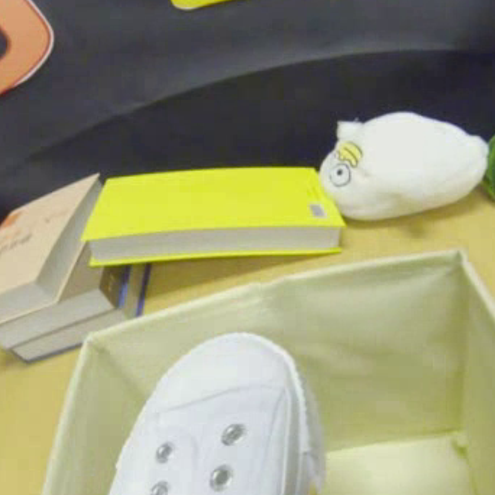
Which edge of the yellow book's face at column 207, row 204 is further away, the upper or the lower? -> Upper
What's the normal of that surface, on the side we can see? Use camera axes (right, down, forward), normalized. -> [0.01, -0.82, -0.57]
